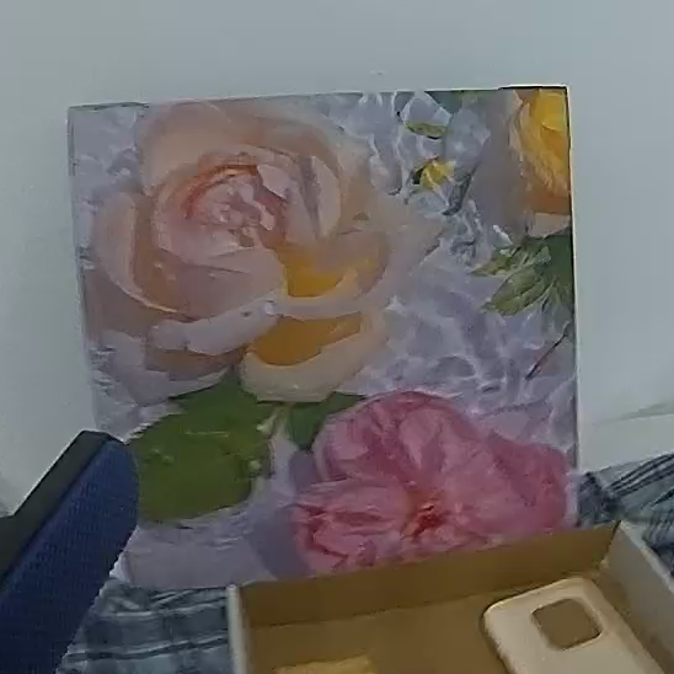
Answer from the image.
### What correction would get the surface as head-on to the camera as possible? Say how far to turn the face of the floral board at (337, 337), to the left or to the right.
turn it to the left by 6 degrees

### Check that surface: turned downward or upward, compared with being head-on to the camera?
downward

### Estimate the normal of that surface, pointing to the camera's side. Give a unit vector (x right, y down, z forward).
(0.11, 0.20, -0.97)

